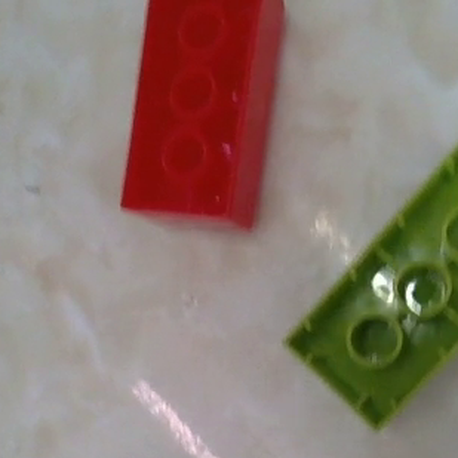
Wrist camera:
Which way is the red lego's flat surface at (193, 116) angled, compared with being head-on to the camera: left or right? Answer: left
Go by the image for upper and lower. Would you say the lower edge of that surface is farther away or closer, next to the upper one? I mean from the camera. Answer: closer
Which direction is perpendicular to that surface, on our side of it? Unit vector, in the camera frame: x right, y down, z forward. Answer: x=-0.30, y=-0.17, z=-0.94
